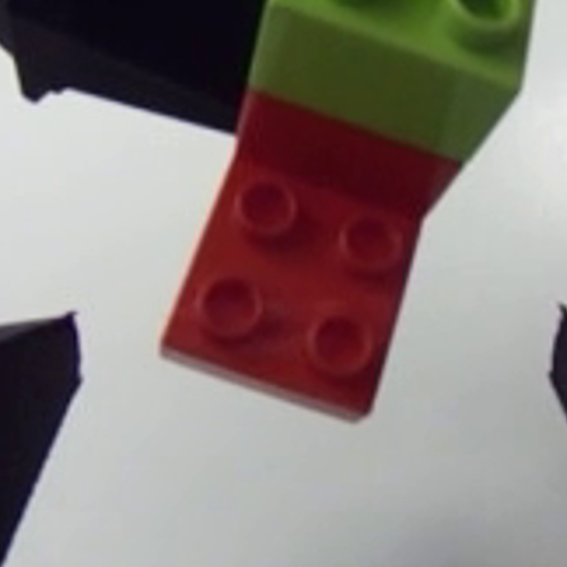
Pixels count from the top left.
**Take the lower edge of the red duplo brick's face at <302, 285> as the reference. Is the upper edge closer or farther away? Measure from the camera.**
Farther away

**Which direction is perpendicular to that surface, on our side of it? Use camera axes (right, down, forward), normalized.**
[0.05, -0.30, -0.95]

